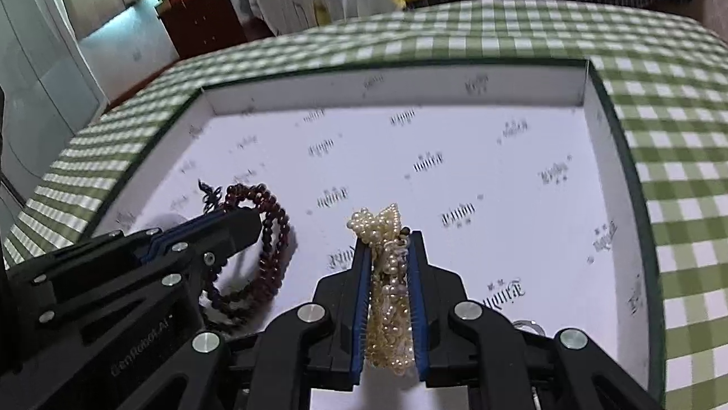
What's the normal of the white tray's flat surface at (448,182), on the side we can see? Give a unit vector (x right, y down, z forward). x=-0.26, y=-0.61, z=-0.75
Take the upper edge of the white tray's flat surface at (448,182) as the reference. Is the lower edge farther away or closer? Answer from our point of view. Closer.
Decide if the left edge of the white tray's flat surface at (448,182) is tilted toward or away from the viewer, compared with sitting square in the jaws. Away from the viewer.
